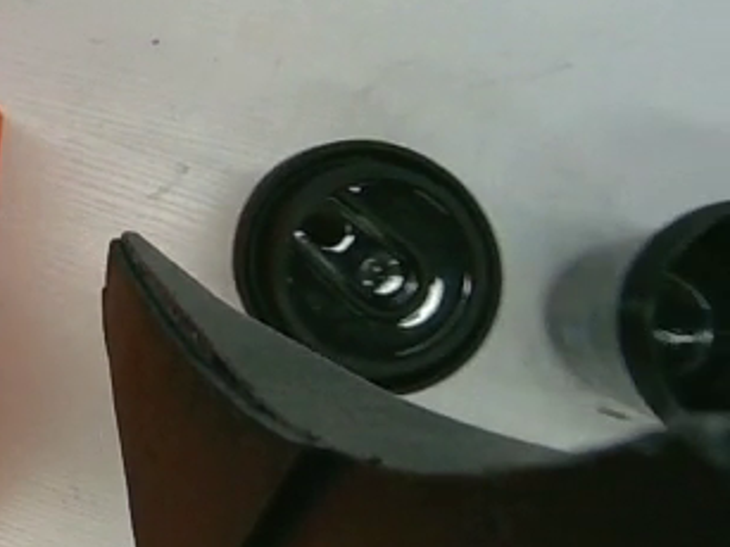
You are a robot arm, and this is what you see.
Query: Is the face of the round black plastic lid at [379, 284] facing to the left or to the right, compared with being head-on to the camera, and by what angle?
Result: To the right by 13 degrees
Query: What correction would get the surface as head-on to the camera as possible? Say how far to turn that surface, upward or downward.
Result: Turn it upward by 3 degrees
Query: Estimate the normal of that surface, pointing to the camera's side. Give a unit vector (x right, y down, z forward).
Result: [0.22, 0.04, -0.97]
